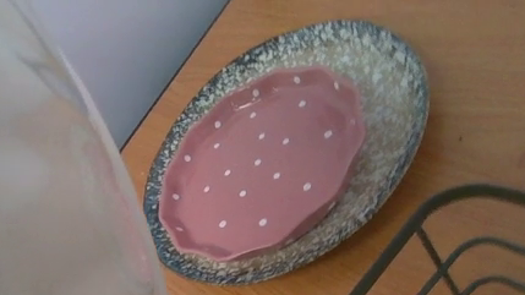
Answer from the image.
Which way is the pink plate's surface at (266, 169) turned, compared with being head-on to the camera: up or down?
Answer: up
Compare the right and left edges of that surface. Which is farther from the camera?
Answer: left
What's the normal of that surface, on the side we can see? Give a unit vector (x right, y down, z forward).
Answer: (-0.48, -0.59, -0.65)
